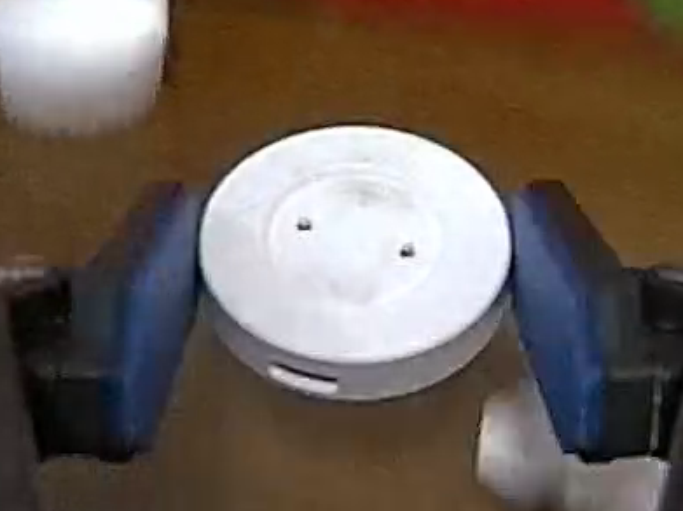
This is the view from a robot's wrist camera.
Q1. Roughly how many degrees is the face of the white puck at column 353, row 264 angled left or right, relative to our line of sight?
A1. 0 deg.

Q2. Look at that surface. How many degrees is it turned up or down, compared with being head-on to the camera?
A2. 26 deg up.

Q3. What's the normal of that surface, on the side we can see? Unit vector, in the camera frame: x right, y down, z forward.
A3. [0.00, -0.44, -0.90]

